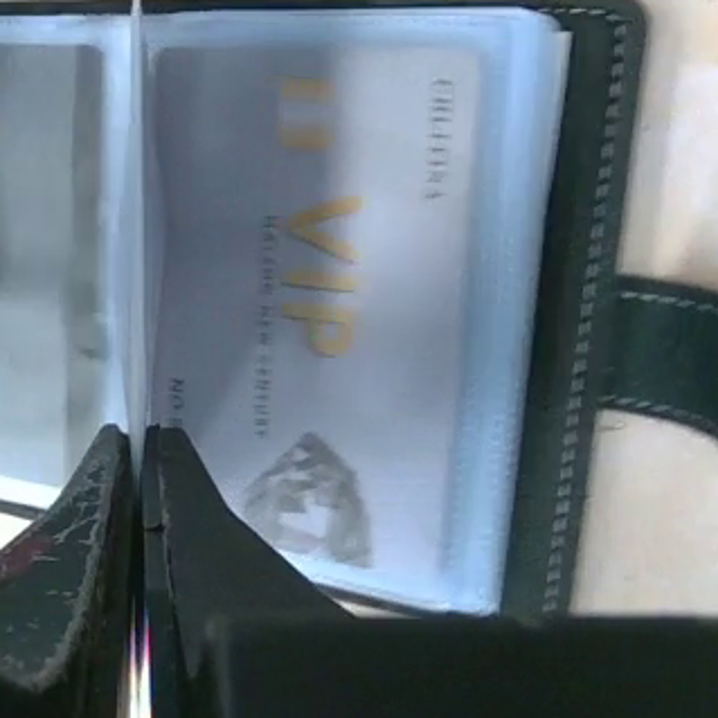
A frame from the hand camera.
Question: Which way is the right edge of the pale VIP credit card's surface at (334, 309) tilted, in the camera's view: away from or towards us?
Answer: Towards.

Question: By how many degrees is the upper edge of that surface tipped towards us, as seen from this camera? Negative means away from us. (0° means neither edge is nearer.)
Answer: 7

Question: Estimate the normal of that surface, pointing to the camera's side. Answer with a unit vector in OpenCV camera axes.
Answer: (-0.24, 0.16, -0.96)

